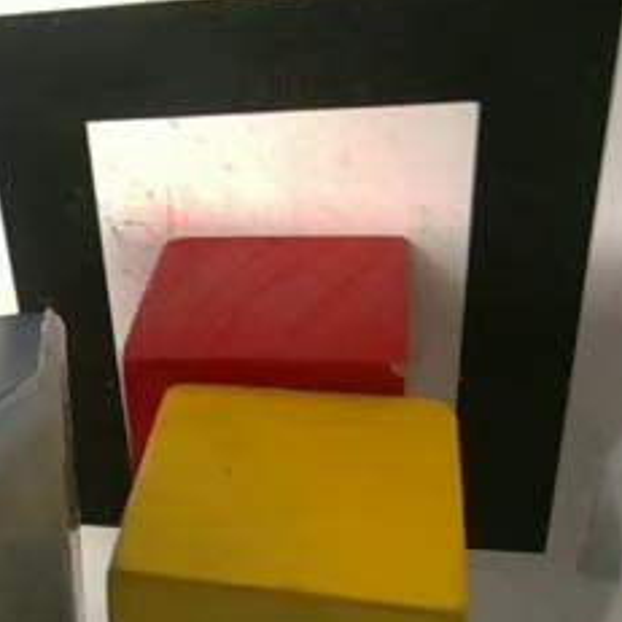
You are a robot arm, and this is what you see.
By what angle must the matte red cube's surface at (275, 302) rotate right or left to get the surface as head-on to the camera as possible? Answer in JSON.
{"turn": "right", "degrees": 6}
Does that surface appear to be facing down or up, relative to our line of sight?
Up
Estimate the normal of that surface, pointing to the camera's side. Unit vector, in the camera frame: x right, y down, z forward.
x=-0.03, y=-0.86, z=-0.52
